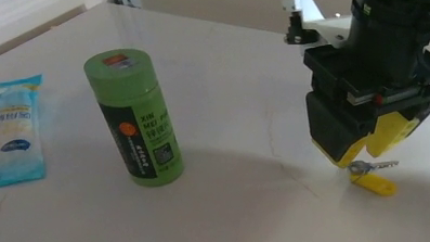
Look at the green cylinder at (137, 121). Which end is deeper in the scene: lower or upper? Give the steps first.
Ends: lower (160, 185); upper (112, 50)
Axis, upper to lower (right, down, forward): x=0.15, y=0.86, z=0.49
Result: Lower.
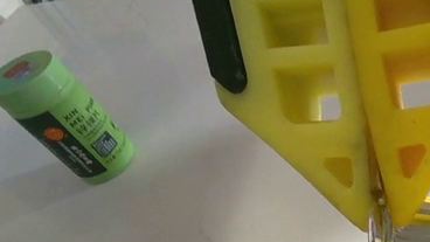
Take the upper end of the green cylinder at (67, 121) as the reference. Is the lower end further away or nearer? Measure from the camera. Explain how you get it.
Ends: lower (117, 175); upper (12, 61)
Axis, upper to lower (right, down, forward): x=0.41, y=0.70, z=0.58
Result: Further away.
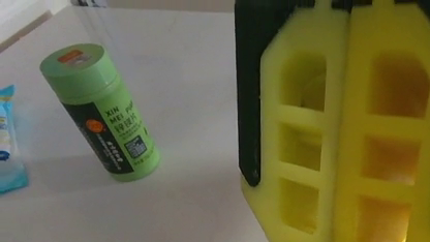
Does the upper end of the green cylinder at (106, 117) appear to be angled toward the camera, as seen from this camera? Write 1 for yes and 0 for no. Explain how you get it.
Ends: upper (66, 47); lower (140, 178)
Axis, lower to upper (right, down, forward): x=-0.25, y=-0.82, z=-0.51
Result: 1
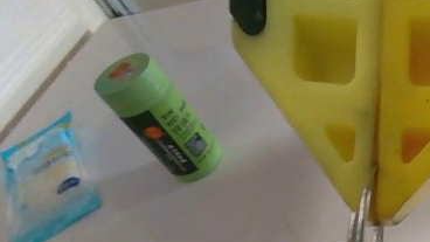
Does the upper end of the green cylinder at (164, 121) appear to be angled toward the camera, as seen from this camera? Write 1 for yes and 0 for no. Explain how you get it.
Ends: upper (116, 62); lower (207, 174)
Axis, lower to upper (right, down, forward): x=-0.48, y=-0.72, z=-0.50
Result: 1
